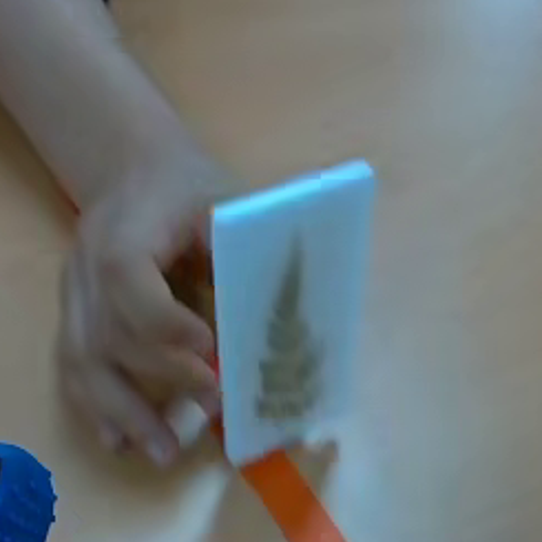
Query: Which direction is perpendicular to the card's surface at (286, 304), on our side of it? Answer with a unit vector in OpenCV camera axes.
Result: (0.49, 0.55, -0.68)
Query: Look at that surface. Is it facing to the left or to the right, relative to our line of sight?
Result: Right
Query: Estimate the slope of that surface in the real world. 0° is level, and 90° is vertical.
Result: 84°
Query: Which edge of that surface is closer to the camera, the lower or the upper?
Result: Upper
